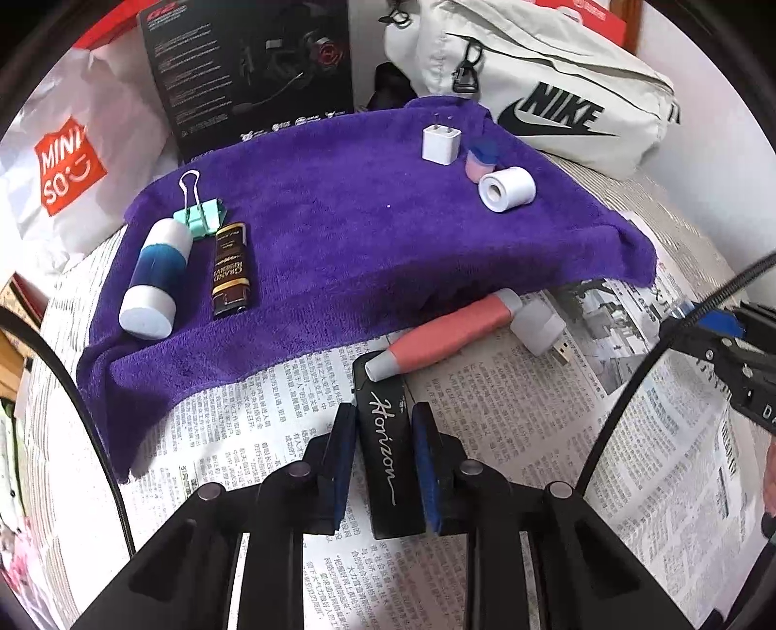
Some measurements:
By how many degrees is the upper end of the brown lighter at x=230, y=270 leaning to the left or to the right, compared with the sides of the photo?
right by 1 degree
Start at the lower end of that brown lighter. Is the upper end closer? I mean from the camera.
no
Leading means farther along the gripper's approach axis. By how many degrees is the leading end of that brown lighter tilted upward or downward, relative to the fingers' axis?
up by 45 degrees
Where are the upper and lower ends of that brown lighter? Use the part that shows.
x=232, y=221 and x=230, y=318
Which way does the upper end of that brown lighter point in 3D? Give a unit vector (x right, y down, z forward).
[-0.33, -0.79, 0.52]
